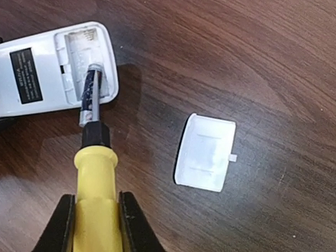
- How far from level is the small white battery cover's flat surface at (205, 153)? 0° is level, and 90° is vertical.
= 3°
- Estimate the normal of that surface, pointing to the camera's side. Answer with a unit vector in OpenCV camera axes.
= x=0.02, y=-0.12, z=-0.99
